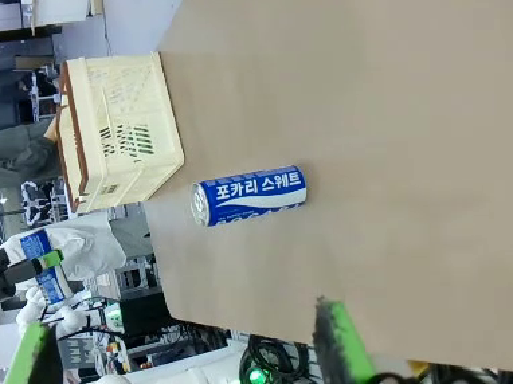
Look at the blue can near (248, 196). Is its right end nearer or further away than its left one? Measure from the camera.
further away

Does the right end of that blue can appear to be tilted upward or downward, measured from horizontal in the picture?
up

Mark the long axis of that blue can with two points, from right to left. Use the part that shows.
(306, 184) and (191, 208)

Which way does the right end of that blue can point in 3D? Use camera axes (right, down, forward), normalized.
x=0.92, y=-0.19, z=0.34

